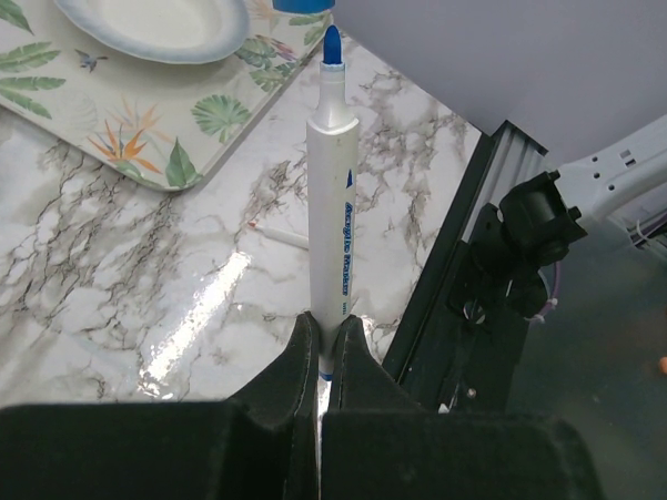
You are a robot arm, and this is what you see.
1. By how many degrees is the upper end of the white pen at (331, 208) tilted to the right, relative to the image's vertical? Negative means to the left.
0
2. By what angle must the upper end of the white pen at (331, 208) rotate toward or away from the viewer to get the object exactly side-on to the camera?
turn it 38 deg away from the viewer
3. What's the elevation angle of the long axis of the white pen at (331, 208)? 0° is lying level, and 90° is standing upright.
60 deg
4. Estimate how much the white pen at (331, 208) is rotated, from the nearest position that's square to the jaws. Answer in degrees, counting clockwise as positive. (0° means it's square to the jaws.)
2
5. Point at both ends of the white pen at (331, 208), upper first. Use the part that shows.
(333, 26) and (330, 374)
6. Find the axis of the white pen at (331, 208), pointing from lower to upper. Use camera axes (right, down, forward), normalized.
(0.01, -0.79, -0.61)
